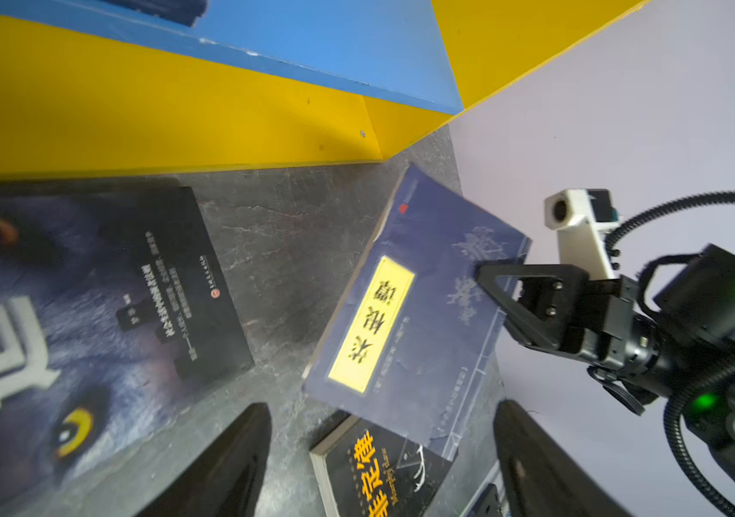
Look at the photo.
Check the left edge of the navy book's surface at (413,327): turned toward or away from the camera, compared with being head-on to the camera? Toward the camera
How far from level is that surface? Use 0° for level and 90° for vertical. 37 degrees
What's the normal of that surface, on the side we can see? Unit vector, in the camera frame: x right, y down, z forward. [0.15, -0.12, -0.98]
